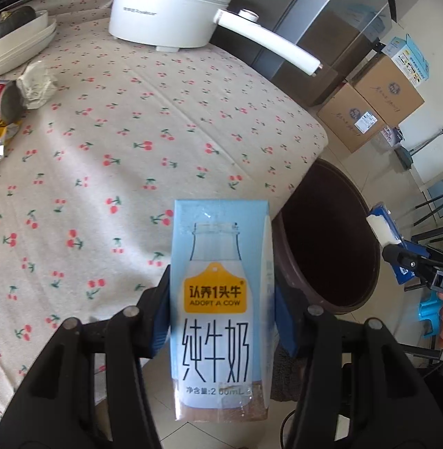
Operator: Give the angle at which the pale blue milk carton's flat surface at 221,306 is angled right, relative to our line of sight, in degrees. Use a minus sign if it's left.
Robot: 3
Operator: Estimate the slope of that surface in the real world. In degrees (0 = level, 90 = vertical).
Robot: 19°.
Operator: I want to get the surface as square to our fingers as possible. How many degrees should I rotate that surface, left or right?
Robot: Turn it left by 3°.
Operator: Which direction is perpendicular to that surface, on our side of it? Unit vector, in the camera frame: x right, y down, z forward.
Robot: [0.05, -0.34, -0.94]
